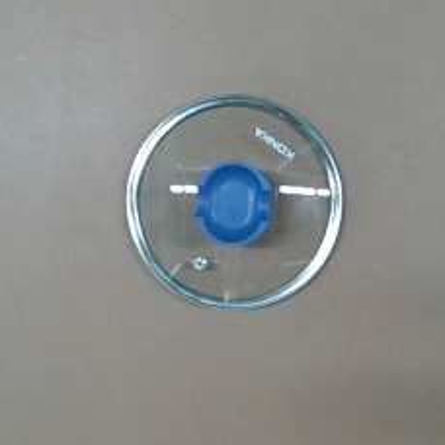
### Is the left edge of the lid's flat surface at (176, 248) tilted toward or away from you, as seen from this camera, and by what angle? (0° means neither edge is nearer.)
away by 6 degrees

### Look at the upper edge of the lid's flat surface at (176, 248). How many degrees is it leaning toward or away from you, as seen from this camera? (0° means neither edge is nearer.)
toward by 4 degrees

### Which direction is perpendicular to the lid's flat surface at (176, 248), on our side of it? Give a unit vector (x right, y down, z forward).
[-0.04, 0.03, -1.00]

